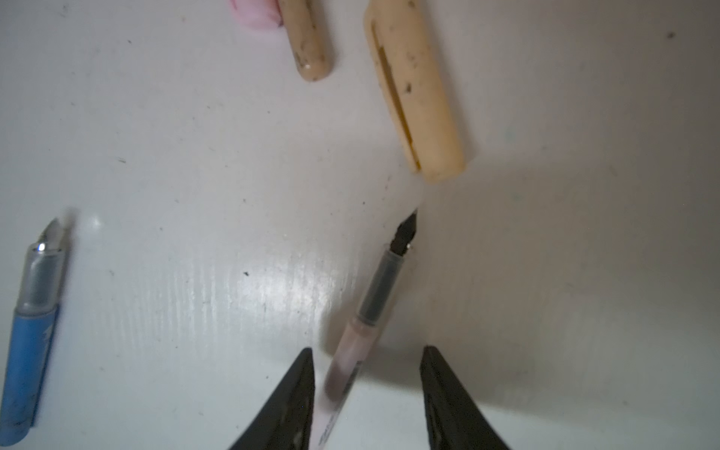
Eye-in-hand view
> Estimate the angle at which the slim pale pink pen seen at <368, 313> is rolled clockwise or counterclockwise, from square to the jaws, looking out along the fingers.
Clockwise by 23 degrees.
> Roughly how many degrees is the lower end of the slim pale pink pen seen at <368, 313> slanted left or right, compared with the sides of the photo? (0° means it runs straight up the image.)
Left by 24 degrees.
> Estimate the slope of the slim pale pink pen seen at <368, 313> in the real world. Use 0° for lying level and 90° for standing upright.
2 degrees.
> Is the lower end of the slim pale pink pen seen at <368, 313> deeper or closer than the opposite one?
Deeper.
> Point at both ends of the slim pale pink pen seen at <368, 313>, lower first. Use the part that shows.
<309, 448> and <414, 210>
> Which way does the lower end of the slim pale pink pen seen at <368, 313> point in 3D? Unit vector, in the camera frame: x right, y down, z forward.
[-0.37, 0.88, 0.28]
